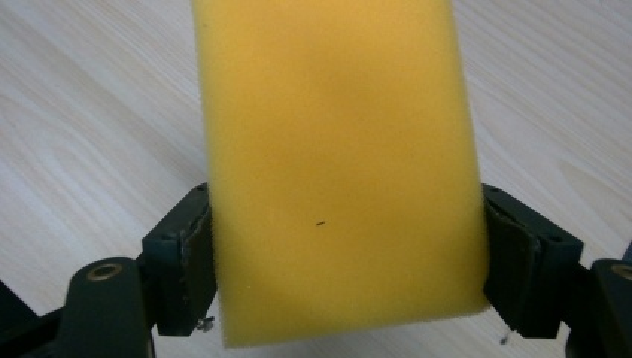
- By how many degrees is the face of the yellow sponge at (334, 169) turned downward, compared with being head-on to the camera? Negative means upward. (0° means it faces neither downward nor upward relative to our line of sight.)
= -5
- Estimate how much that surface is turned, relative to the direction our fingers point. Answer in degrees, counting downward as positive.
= -21
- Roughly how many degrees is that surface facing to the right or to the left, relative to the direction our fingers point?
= To the right by 2 degrees.
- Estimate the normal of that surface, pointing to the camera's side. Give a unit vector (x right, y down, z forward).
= (0.04, -0.05, -1.00)
